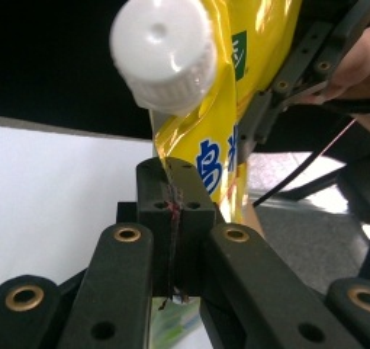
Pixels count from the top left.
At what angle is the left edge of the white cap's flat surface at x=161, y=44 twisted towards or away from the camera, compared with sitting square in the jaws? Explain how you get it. Normal (right, down, forward): x=0.08, y=0.06, z=-1.00
Line between the fingertips: x=0.99, y=0.00, z=0.16
Result: away by 5°
